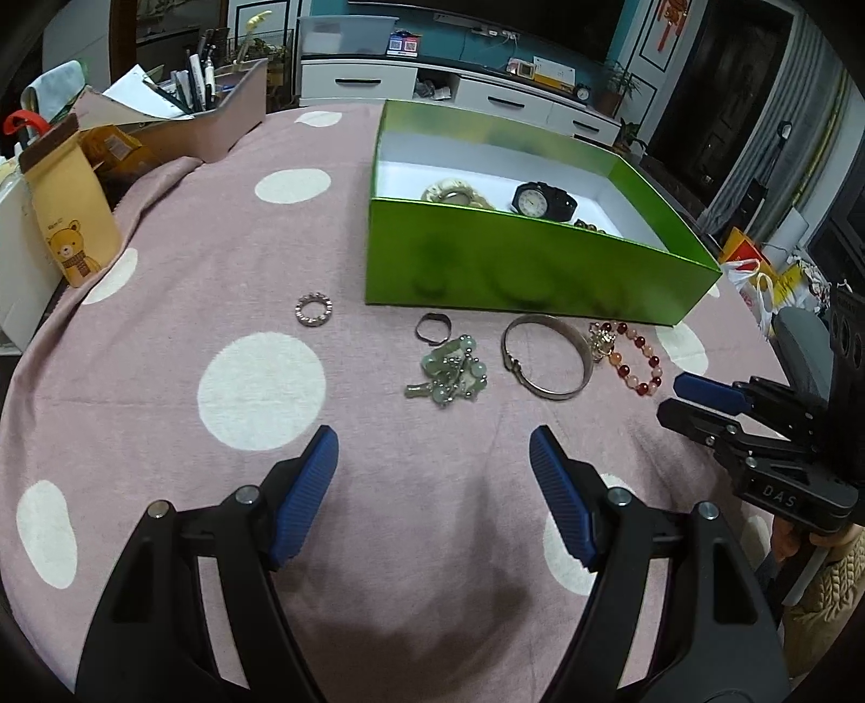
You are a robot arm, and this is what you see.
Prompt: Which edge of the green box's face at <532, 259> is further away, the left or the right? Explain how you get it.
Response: Normal (right, down, forward): (0.08, 0.84, -0.54)
Result: The right edge

